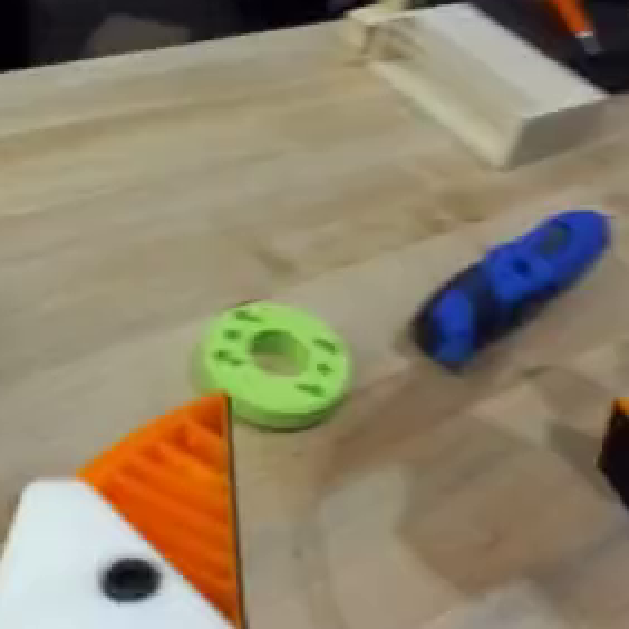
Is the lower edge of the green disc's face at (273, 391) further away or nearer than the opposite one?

Nearer.

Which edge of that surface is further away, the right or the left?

The right edge.

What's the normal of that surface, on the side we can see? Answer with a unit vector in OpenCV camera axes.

(0.23, -0.70, -0.67)

